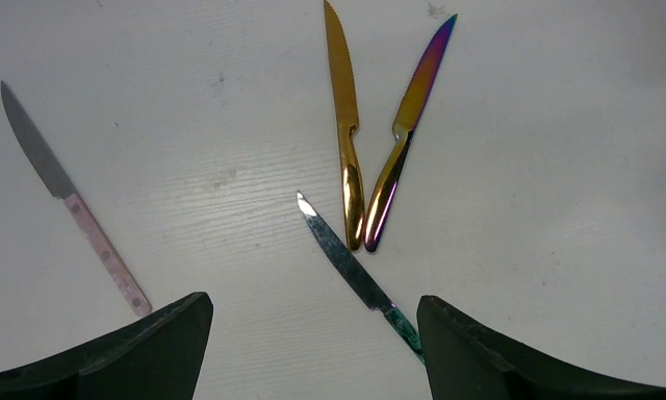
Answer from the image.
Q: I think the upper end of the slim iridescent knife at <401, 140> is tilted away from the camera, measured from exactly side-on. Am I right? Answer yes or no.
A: yes
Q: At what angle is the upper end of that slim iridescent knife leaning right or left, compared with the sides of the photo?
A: right by 19 degrees
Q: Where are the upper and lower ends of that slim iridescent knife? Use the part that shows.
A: <446, 12> and <363, 249>
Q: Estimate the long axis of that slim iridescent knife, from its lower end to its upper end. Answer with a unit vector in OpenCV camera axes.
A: x=0.33, y=-0.91, z=0.24
